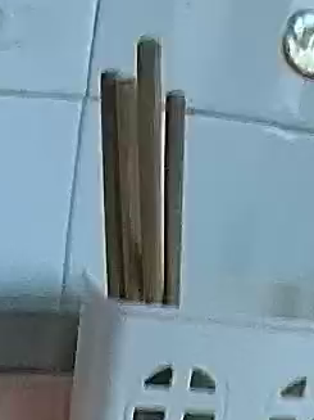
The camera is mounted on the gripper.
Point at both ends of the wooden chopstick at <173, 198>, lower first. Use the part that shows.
<171, 306> and <175, 91>
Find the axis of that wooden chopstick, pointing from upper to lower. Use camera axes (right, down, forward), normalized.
x=-0.01, y=0.88, z=0.48
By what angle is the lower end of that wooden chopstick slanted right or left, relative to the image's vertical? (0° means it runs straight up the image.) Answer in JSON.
{"direction": "left", "degrees": 1}
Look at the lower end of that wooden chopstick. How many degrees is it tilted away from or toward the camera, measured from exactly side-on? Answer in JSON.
{"direction": "away", "degrees": 28}
